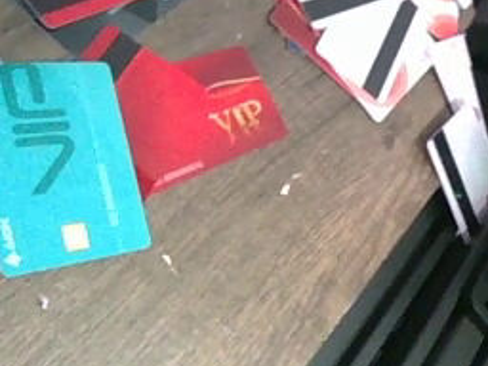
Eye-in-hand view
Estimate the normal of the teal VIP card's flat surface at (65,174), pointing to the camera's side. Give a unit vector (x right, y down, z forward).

[0.49, -0.27, -0.83]

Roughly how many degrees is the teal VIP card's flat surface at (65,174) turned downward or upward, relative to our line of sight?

upward by 17 degrees

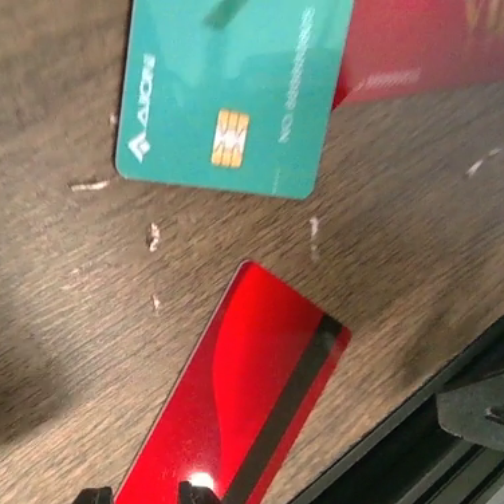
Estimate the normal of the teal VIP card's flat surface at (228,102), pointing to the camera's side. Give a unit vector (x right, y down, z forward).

[0.64, 0.21, -0.74]

